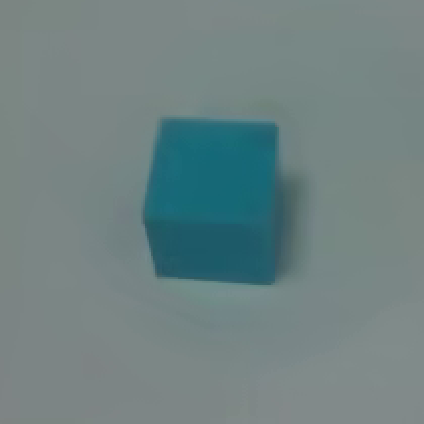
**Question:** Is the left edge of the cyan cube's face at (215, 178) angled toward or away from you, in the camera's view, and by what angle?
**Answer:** 5 degrees away from me

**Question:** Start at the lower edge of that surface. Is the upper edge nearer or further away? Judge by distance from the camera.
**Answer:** Further away

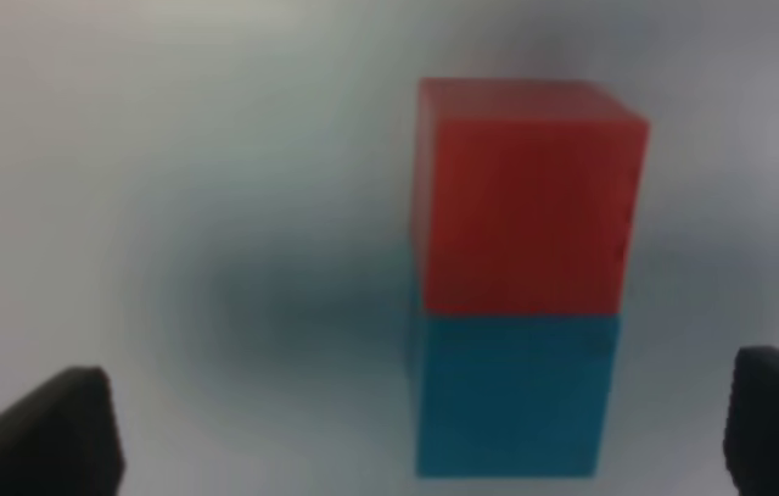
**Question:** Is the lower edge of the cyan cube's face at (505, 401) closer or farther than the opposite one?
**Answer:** Farther

